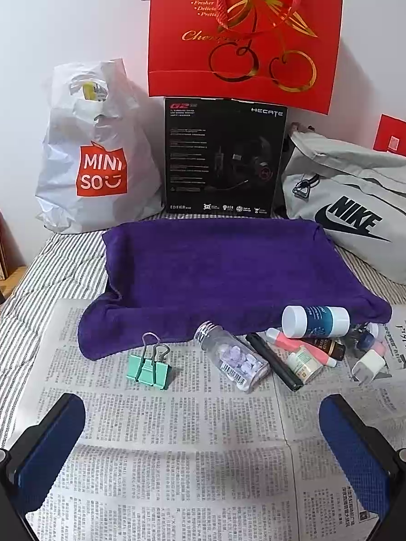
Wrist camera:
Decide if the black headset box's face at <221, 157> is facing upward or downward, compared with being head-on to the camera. down
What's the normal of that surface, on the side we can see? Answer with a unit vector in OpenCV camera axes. x=-0.01, y=0.62, z=-0.79
